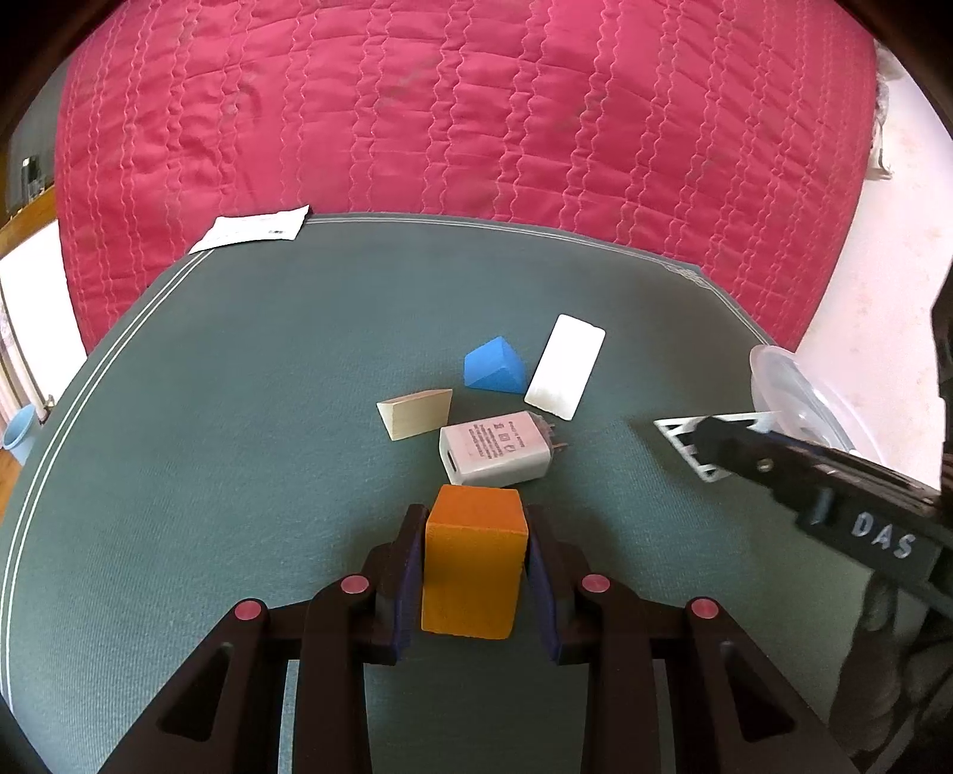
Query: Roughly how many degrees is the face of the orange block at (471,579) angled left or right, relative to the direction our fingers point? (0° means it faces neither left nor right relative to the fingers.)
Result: left by 5 degrees
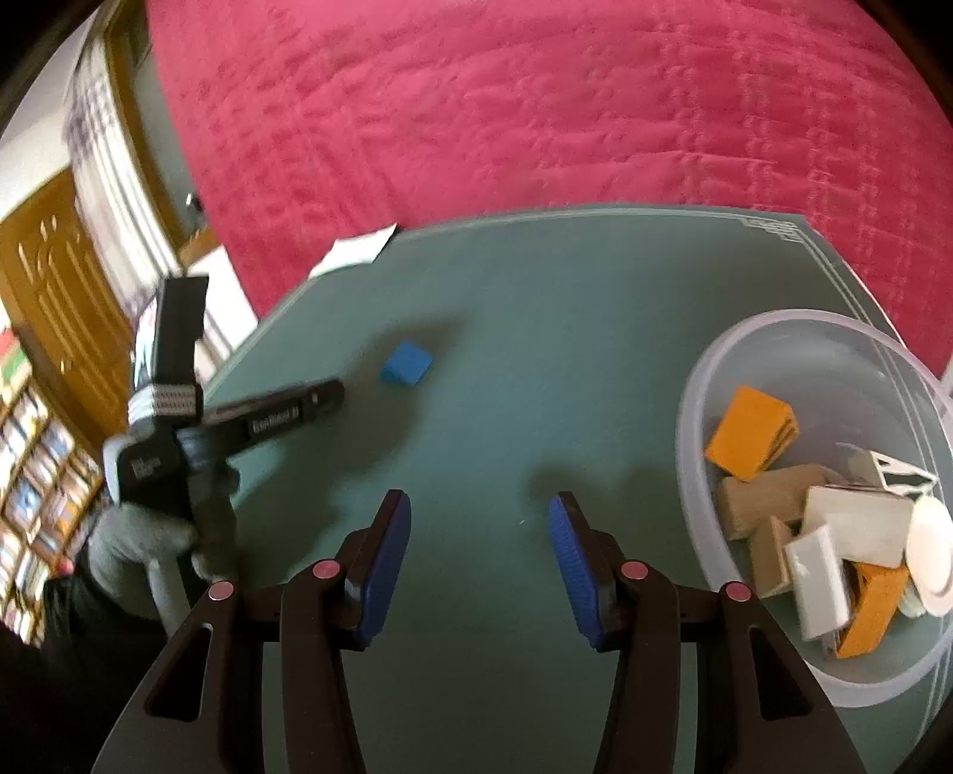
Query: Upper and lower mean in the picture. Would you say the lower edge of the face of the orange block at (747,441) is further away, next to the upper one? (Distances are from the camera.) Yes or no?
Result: no
